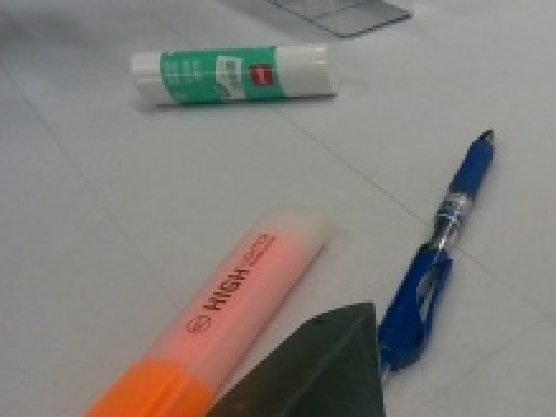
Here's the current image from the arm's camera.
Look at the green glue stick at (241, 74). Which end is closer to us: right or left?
right
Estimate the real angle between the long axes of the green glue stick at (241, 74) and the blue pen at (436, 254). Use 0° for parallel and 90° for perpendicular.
73°
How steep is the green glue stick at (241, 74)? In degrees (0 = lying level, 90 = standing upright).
1°
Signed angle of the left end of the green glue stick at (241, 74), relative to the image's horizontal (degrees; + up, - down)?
-4
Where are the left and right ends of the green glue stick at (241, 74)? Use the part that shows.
(134, 81) and (334, 68)
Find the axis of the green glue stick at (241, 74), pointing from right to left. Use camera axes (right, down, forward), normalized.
x=-0.94, y=0.12, z=0.31
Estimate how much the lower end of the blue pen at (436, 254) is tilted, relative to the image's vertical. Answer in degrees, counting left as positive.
23
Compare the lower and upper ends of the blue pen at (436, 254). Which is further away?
upper
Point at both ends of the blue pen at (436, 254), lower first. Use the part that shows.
(383, 378) and (489, 129)
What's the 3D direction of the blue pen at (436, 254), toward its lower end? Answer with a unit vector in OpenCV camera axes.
x=-0.45, y=0.61, z=-0.66
